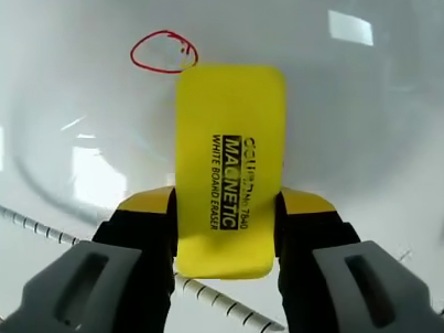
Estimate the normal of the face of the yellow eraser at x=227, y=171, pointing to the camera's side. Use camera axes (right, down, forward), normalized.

[0.02, 0.18, -0.98]

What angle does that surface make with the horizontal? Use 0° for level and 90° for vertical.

2 degrees

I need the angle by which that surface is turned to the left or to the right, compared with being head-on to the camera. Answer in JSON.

{"direction": "right", "degrees": 3}

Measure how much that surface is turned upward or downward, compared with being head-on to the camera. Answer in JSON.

{"direction": "down", "degrees": 12}

